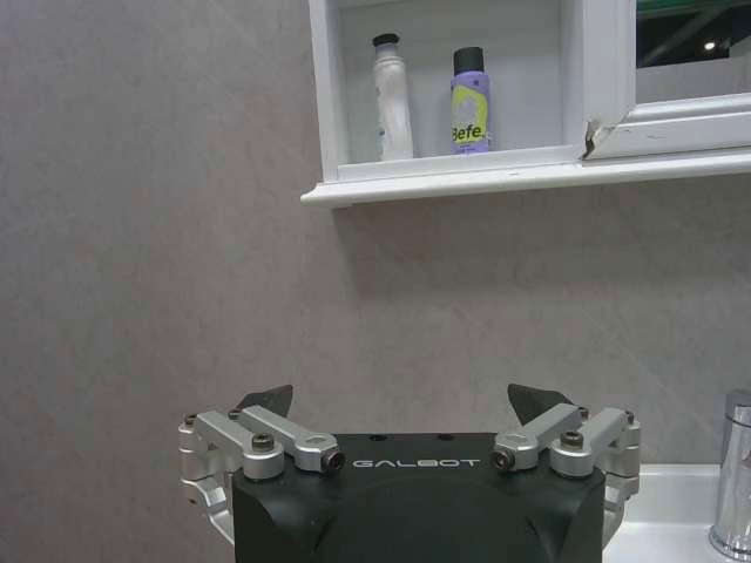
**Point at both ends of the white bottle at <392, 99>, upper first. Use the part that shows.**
<385, 34> and <399, 159>

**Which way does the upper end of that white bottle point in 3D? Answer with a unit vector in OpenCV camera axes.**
(-0.11, -0.99, -0.10)

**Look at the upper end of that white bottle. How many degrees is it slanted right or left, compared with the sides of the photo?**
left by 6°

